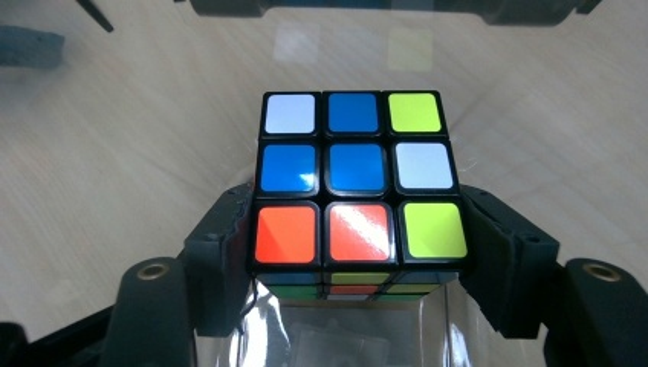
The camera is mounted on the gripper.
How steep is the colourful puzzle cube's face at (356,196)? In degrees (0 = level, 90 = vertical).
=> 12°.
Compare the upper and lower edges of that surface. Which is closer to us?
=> The lower edge.
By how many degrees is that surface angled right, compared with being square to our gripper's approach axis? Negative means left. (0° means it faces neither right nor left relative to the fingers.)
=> -2
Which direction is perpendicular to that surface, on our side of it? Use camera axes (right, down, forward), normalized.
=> x=-0.01, y=-0.43, z=-0.90
